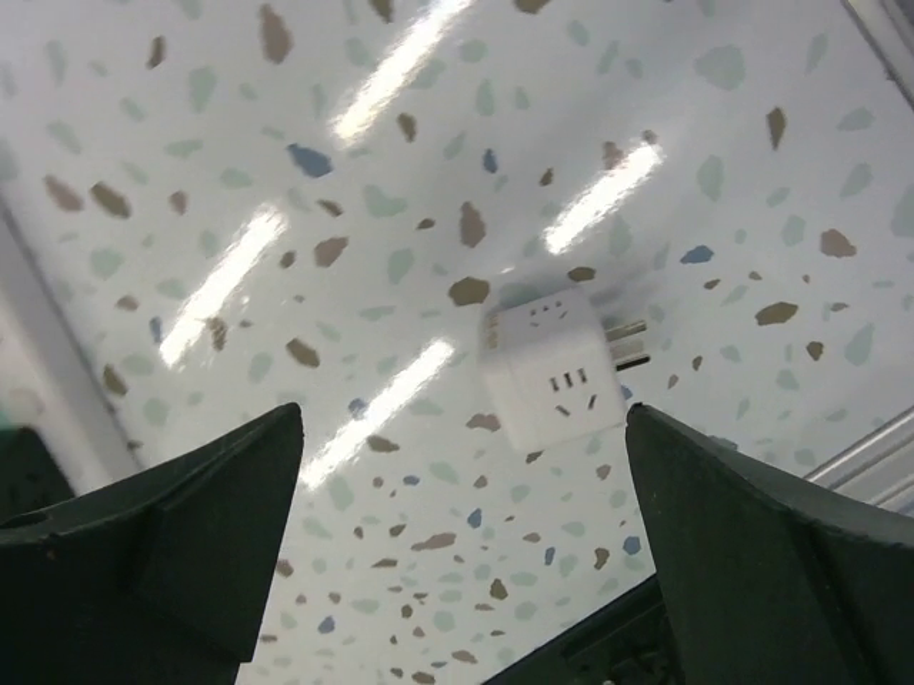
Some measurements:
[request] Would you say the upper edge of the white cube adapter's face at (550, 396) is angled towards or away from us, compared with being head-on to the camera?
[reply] Towards.
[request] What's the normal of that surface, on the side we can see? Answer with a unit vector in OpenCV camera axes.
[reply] [-0.06, 0.40, -0.91]
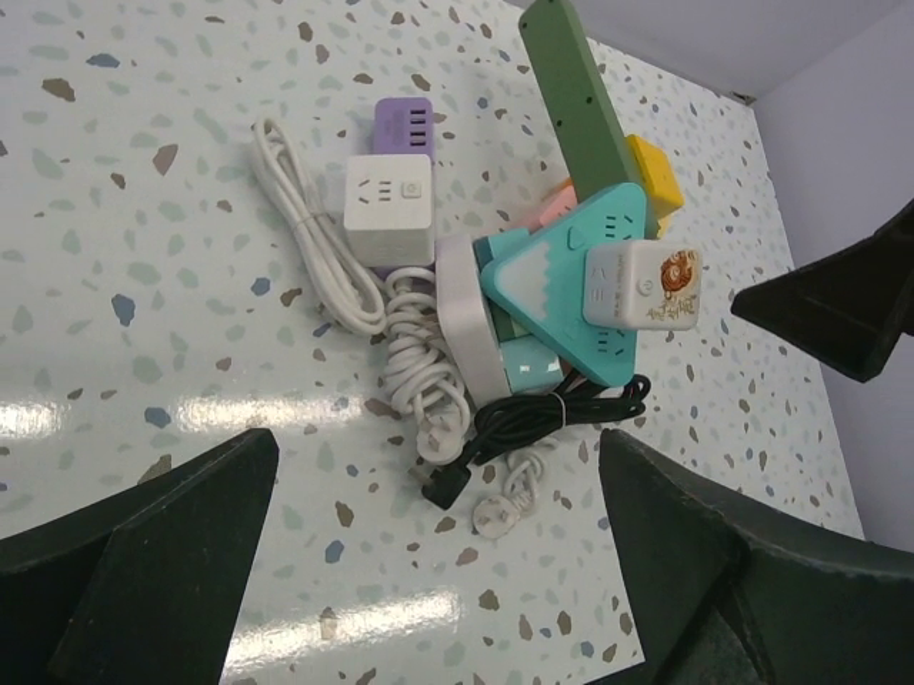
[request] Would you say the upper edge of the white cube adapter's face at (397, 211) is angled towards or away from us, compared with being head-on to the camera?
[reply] Away.
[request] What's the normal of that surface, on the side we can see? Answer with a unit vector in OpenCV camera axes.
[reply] [0.00, -0.28, -0.96]
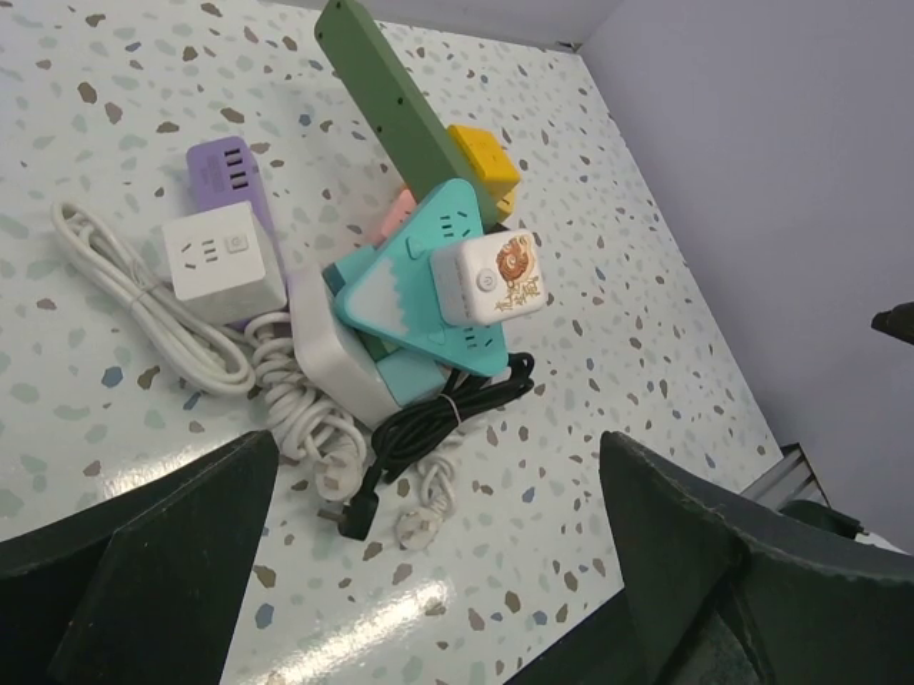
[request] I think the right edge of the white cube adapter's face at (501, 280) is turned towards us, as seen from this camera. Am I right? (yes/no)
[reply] No.
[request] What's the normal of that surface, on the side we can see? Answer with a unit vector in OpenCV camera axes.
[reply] [0.40, 0.02, -0.92]
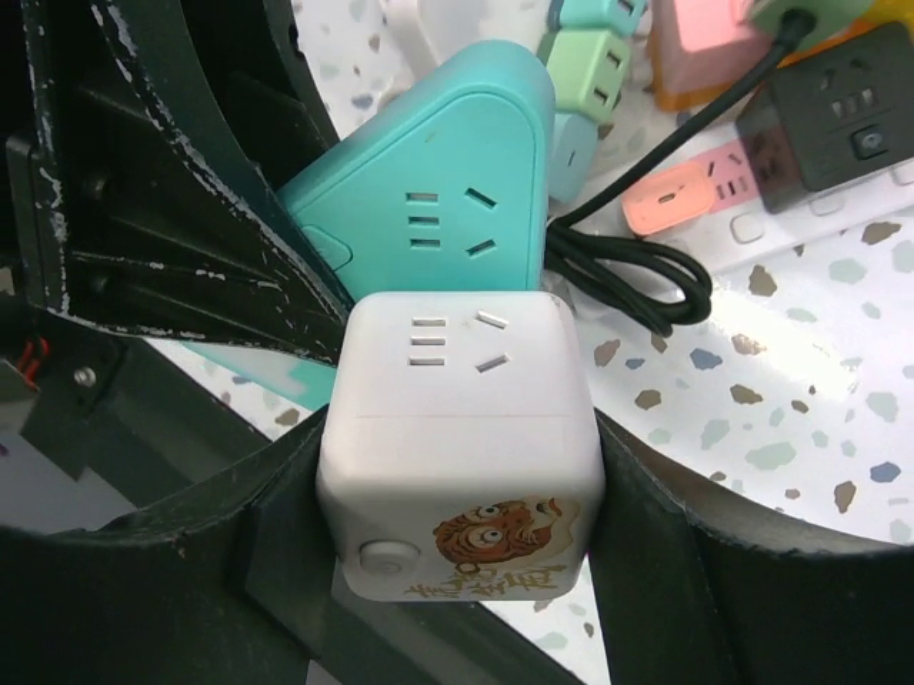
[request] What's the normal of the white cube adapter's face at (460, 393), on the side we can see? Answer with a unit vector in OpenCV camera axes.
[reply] [-0.02, -0.74, -0.67]
